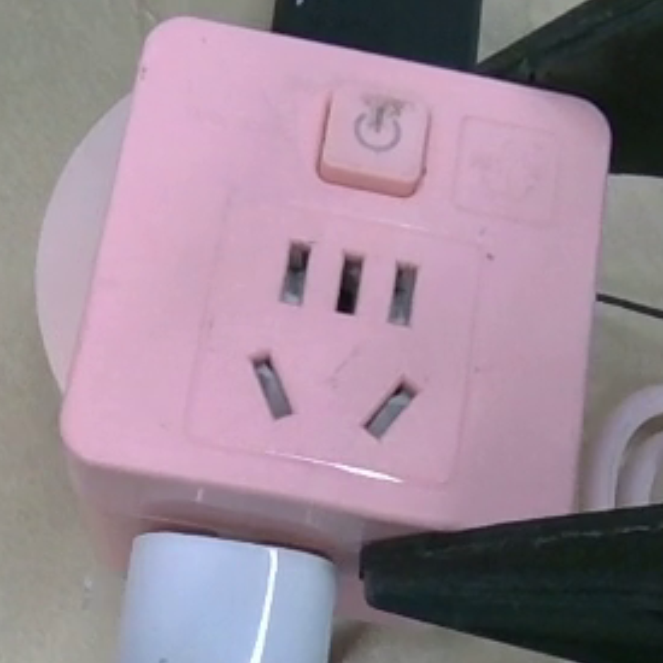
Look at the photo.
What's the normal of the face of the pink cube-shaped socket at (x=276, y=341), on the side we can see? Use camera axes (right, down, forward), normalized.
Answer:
[0.14, -0.40, -0.90]
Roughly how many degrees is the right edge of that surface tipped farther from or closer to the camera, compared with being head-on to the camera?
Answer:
5 deg farther from the camera
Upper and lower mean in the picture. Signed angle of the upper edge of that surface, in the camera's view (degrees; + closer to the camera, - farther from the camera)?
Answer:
-23
